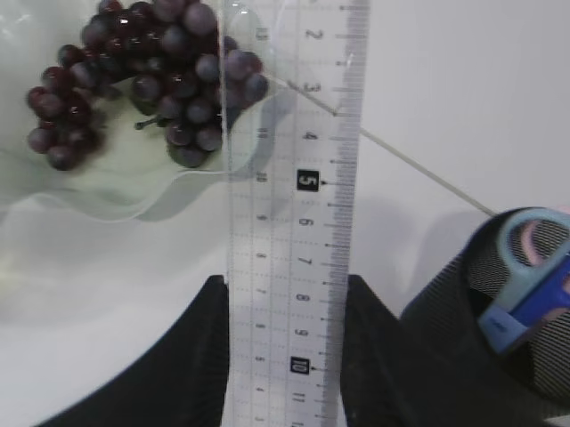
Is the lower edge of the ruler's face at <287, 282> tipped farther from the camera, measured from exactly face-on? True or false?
True

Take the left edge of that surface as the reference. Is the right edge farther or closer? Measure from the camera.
Closer

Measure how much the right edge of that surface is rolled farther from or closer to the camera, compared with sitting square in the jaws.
12° closer

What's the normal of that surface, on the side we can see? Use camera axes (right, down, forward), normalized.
[-0.18, 0.34, -0.93]

